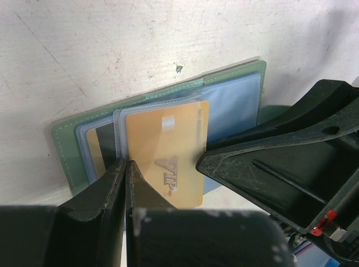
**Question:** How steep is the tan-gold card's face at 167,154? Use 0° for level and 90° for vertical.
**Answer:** 11 deg

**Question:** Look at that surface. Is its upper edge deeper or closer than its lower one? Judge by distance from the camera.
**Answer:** Closer

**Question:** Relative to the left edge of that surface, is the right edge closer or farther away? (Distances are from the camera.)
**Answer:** Farther away

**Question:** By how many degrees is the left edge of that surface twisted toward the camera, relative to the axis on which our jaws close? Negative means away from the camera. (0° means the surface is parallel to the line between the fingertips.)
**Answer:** 21

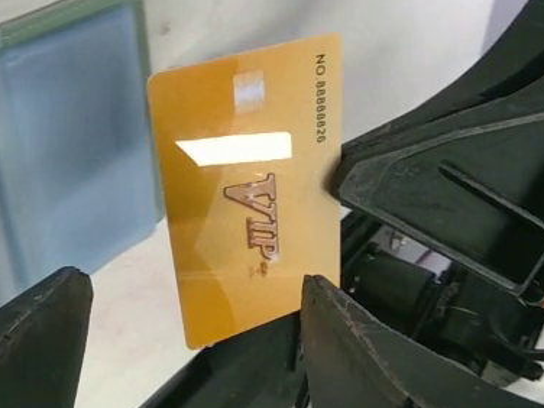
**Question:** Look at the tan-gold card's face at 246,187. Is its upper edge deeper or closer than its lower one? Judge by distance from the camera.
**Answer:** Closer

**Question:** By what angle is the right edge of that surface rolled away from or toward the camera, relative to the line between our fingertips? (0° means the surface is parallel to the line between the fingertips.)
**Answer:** Away from the camera by 16 deg

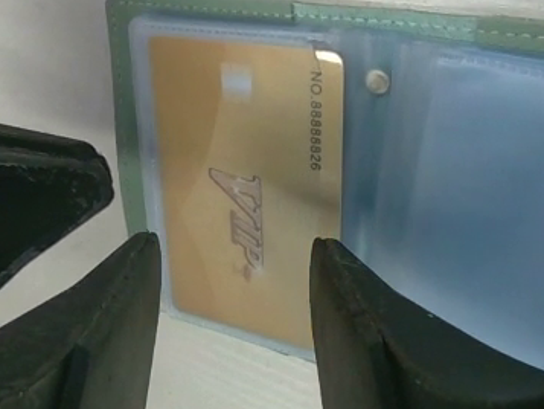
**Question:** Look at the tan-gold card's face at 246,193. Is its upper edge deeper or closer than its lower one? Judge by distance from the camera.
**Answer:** Closer

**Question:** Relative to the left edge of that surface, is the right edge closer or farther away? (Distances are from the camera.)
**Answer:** Closer

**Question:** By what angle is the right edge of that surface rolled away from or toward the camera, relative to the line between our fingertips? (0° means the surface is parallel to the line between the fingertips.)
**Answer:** Toward the camera by 29 deg

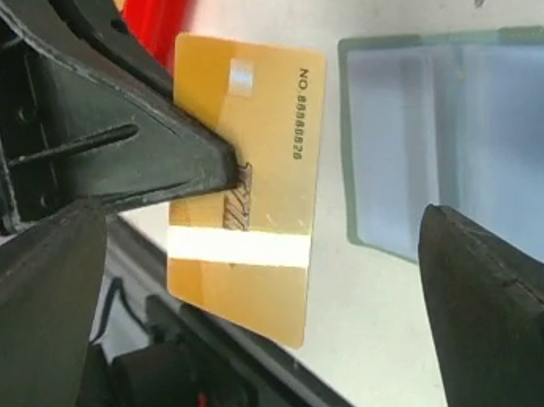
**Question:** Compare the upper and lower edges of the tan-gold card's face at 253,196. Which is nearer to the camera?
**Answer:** The upper edge

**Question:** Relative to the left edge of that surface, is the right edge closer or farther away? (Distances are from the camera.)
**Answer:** Closer

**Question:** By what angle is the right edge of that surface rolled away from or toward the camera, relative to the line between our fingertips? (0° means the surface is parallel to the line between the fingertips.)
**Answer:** Toward the camera by 30 deg

